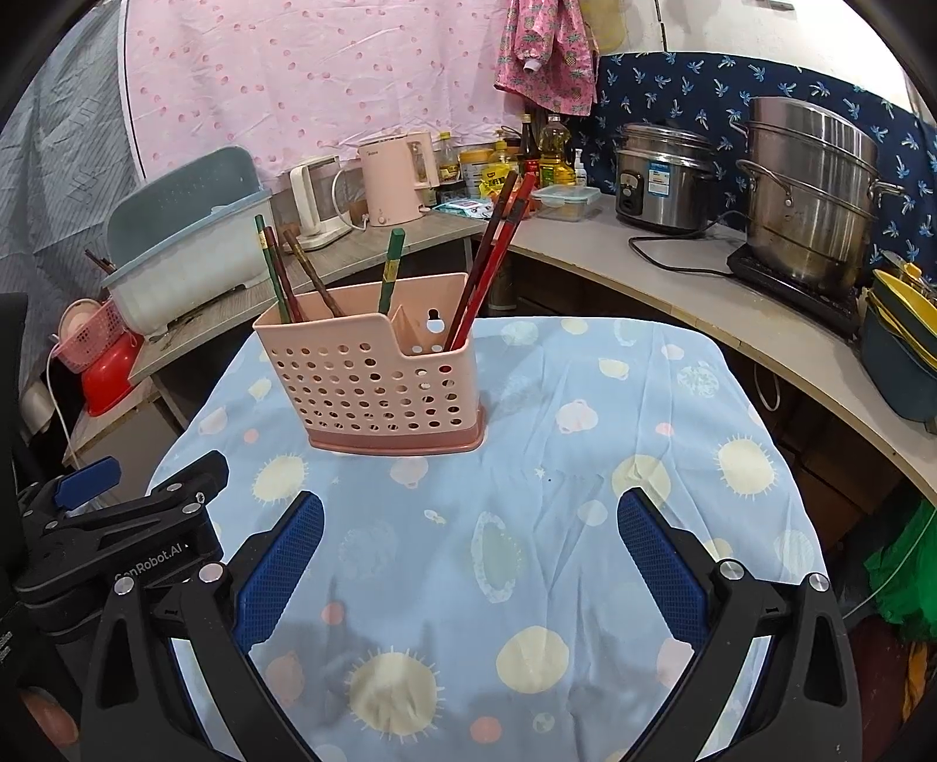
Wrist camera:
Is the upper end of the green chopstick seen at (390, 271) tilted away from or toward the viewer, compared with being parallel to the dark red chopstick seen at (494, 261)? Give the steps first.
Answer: Ends: upper (399, 228); lower (382, 314)
Axis, lower to upper (right, down, forward): [0.29, -0.53, -0.80]
Other ends: upper (534, 174); lower (455, 349)
Other axis, lower to upper: [0.37, -0.80, -0.47]
Result: toward the viewer
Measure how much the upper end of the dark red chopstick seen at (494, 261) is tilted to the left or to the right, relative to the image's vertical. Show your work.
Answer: Ends: upper (534, 174); lower (455, 349)
Result: to the right by 24°
